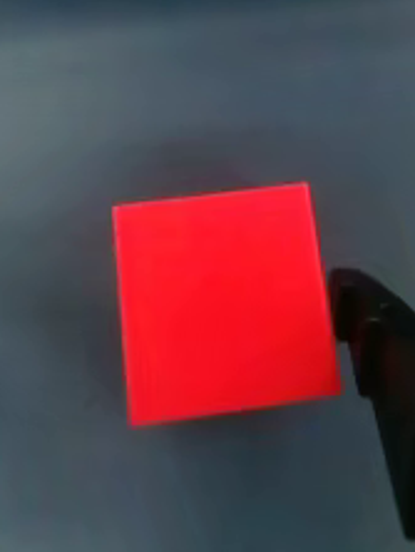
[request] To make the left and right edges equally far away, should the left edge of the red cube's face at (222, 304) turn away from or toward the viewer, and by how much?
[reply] turn it 3° away from the viewer
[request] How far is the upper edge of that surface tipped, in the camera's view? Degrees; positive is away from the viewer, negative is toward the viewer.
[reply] -3
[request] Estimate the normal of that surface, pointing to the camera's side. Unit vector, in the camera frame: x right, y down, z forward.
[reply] [0.03, 0.02, -1.00]
